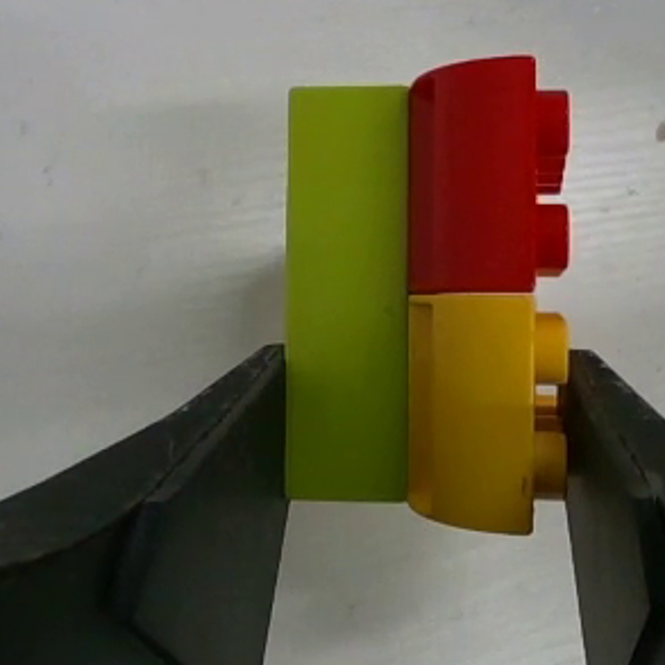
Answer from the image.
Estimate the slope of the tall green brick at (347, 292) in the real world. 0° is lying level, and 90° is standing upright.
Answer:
8°
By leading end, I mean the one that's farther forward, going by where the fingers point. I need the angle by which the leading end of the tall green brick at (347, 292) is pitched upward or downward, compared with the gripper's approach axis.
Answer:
upward by 33°
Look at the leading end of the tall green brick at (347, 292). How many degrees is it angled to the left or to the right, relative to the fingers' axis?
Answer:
0°
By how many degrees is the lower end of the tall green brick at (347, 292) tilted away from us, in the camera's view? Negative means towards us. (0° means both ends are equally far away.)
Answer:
-5
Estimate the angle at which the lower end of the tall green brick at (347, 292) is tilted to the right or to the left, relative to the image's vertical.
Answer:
0°
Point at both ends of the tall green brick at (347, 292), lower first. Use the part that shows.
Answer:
(346, 501) and (347, 84)
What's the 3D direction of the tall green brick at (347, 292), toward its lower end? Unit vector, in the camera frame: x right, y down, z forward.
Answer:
x=0.00, y=1.00, z=-0.03
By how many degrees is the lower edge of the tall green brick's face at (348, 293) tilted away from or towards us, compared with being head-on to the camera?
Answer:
towards us by 4°
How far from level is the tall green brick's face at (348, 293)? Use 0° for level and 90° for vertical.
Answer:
23°
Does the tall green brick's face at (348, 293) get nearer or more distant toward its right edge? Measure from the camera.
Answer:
nearer
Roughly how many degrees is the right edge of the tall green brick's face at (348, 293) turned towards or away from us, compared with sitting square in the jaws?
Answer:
towards us by 5°
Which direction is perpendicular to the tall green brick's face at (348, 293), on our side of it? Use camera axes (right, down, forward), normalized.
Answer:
x=-0.24, y=-0.03, z=-0.97
